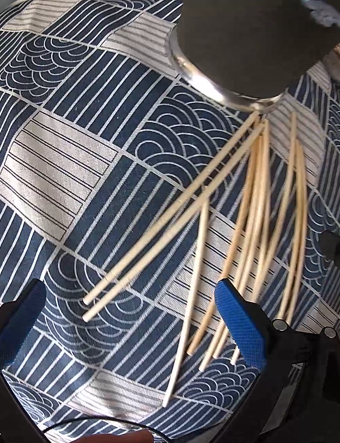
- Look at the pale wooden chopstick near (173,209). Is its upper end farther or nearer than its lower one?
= farther
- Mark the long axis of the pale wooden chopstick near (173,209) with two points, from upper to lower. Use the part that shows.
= (257,111) and (84,303)
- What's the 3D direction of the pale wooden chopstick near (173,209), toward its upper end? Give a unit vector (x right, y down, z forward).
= x=0.67, y=-0.73, z=0.08
